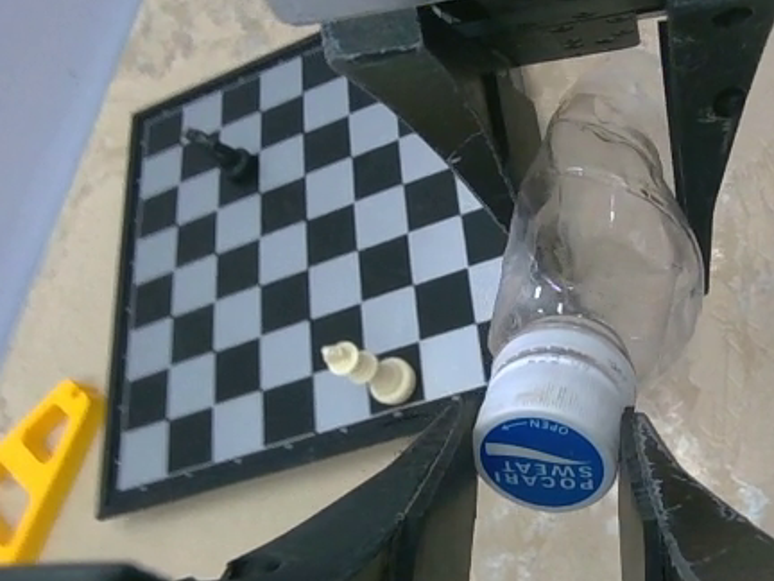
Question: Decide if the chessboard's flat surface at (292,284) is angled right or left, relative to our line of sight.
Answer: left

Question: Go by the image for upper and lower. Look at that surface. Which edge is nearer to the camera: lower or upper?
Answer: lower

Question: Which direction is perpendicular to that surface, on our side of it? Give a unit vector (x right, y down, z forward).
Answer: x=-0.53, y=-0.35, z=-0.77

